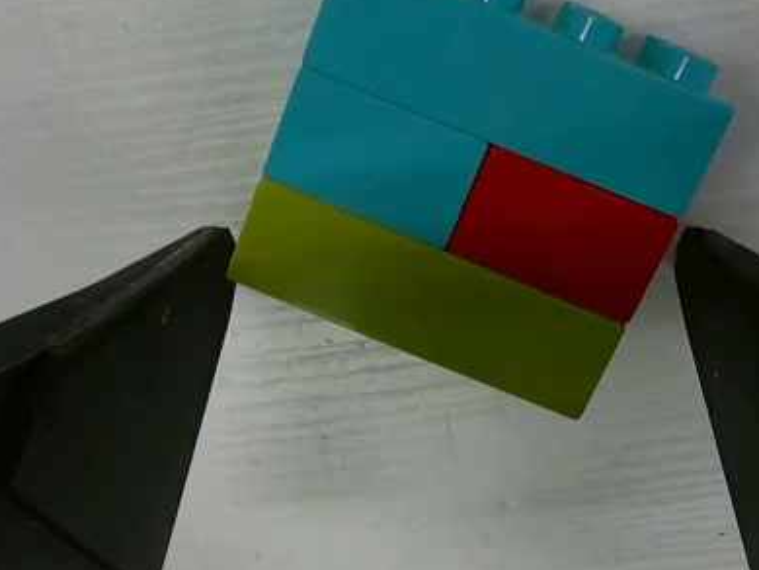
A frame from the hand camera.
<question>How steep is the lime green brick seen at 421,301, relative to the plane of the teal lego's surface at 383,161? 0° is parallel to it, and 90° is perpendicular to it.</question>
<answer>1°</answer>
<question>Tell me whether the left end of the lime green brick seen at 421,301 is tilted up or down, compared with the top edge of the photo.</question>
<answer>up</answer>
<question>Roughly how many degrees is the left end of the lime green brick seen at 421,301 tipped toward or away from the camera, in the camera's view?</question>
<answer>3° toward the camera</answer>
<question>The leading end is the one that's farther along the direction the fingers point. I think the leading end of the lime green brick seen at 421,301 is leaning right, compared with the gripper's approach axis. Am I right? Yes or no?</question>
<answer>no</answer>
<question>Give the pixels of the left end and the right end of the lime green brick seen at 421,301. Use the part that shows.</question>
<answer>240,225 and 605,378</answer>
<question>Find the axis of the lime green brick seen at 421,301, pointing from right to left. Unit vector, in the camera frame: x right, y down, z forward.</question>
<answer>[-0.92, -0.39, 0.00]</answer>
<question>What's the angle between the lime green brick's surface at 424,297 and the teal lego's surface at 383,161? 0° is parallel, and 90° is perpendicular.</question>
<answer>3°</answer>
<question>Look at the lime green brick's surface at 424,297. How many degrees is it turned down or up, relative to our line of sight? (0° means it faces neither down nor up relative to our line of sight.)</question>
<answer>25° down</answer>
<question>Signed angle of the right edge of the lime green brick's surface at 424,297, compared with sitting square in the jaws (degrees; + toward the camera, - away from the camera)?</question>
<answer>4</answer>
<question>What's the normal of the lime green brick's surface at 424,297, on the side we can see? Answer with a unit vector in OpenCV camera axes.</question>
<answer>[-0.17, 0.41, -0.90]</answer>
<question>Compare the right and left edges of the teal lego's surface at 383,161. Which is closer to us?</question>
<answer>the right edge</answer>
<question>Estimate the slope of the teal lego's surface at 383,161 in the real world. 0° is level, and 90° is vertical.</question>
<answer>2°</answer>
